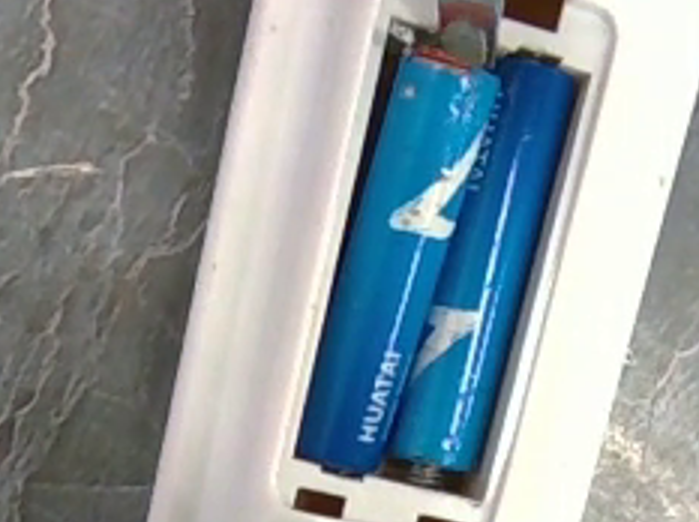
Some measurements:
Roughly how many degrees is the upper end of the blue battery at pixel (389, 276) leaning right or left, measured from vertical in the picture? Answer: right by 17 degrees
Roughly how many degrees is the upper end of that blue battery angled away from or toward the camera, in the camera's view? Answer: away from the camera by 5 degrees
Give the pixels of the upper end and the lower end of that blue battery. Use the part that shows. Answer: (456, 63) and (329, 469)
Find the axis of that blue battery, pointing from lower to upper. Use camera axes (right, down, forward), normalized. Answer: (0.30, -0.95, 0.09)
